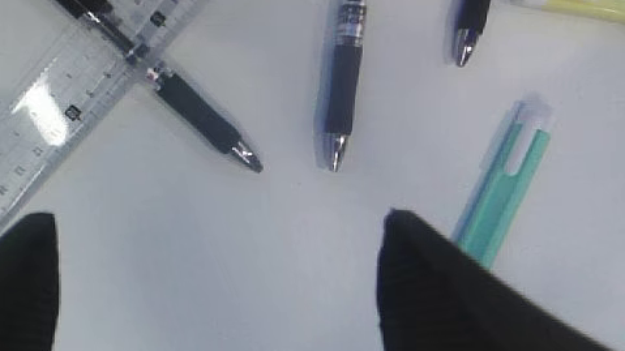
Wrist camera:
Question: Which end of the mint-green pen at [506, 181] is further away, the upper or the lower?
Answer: upper

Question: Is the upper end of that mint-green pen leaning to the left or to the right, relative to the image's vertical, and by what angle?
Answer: 23 degrees right

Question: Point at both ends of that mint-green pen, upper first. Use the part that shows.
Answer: [540, 100] and [472, 261]

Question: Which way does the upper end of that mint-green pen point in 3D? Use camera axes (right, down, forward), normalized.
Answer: [0.43, -0.90, 0.08]

